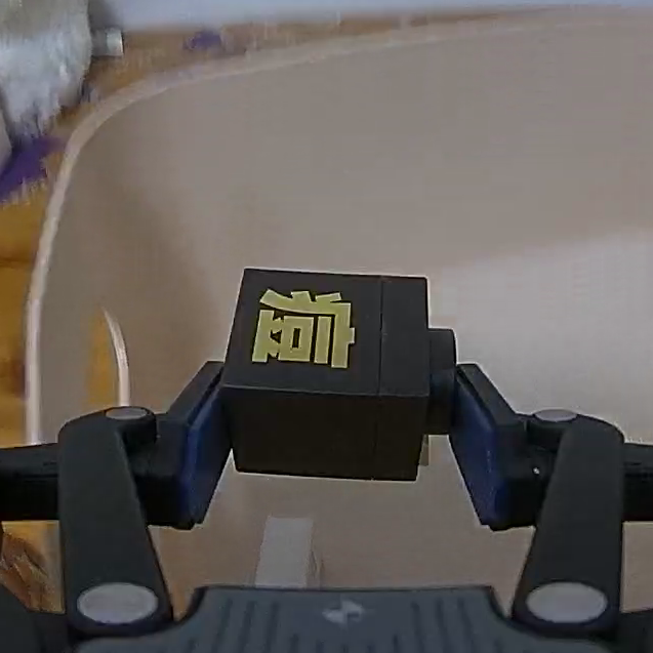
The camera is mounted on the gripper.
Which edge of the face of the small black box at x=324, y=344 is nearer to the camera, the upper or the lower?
lower
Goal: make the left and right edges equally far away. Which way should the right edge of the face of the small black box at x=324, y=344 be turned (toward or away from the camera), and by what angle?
turn it toward the camera by 2°
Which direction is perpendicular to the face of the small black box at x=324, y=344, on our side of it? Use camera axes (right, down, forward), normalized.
[0.03, -0.68, -0.73]
